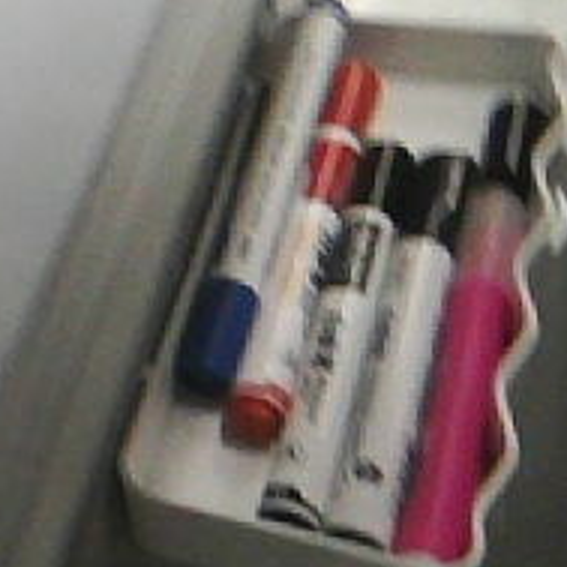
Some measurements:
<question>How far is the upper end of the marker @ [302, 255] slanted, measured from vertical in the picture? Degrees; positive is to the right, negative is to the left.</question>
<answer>17</answer>
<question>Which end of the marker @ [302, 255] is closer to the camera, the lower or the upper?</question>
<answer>Lower.</answer>
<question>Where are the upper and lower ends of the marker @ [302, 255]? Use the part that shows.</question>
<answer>[361, 63] and [244, 444]</answer>
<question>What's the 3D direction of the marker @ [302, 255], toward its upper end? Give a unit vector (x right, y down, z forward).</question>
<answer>x=0.22, y=-0.74, z=0.64</answer>
